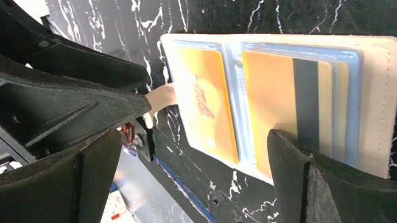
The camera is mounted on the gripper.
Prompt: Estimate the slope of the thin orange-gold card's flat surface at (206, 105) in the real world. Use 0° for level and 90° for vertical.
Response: 2 degrees

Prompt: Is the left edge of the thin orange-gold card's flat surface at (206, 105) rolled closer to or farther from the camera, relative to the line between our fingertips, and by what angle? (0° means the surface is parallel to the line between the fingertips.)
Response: Farther by 48 degrees

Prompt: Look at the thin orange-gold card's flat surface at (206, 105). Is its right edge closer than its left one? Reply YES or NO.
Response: YES

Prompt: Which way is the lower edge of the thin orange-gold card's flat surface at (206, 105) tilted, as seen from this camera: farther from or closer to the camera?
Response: Farther

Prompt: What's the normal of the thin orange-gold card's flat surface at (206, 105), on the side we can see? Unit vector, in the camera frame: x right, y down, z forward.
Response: [-0.75, 0.41, -0.51]

